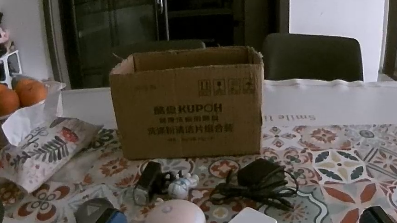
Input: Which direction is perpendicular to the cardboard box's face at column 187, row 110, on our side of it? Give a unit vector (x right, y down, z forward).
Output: x=-0.03, y=0.41, z=-0.91
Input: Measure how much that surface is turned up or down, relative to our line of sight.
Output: Down by 24 degrees
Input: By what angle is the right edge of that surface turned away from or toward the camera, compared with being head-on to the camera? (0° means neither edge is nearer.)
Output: Toward by 4 degrees
